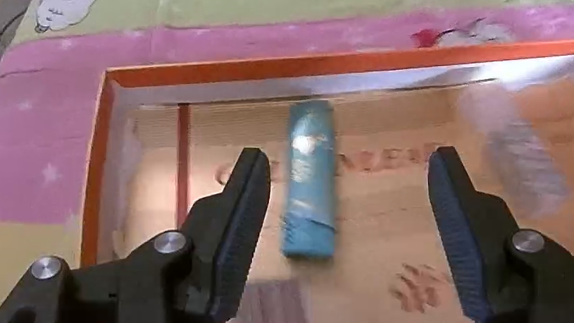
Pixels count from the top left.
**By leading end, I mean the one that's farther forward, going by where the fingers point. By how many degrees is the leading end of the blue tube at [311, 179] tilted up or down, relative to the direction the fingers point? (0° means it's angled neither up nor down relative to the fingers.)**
up by 30°

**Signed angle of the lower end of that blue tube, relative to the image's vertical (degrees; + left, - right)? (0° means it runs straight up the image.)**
2

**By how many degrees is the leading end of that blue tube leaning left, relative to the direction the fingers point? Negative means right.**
1

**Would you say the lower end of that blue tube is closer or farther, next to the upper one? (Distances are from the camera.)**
closer

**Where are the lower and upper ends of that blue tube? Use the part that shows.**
[308, 259] and [314, 100]

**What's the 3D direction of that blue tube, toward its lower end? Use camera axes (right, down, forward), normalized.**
x=-0.08, y=0.87, z=-0.49

